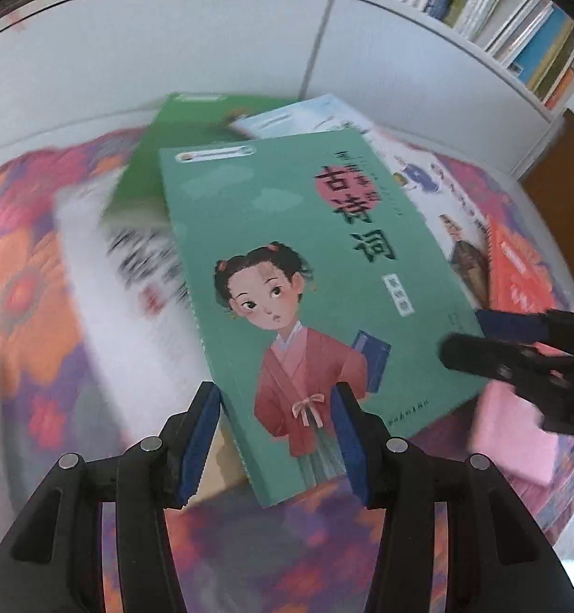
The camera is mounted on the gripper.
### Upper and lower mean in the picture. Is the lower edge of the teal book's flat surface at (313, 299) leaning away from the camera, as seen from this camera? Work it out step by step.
Normal (right, down, forward): [0.17, -0.35, -0.92]
Result: No

